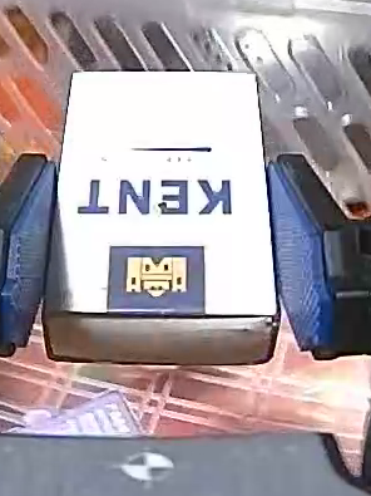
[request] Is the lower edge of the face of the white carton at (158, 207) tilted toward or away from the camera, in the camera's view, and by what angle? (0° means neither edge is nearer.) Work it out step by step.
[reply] Normal (right, down, forward): (0.04, -0.59, -0.81)
Result: 39 degrees toward the camera
